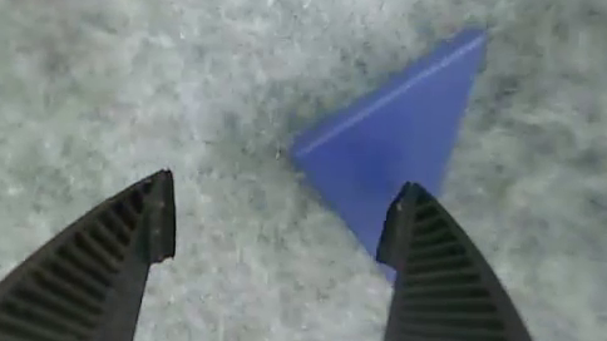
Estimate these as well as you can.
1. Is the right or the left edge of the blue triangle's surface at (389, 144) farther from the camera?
Right
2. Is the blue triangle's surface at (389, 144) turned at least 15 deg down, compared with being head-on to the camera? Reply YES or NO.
YES
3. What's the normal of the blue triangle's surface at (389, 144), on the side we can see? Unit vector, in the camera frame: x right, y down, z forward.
x=0.17, y=0.43, z=-0.89
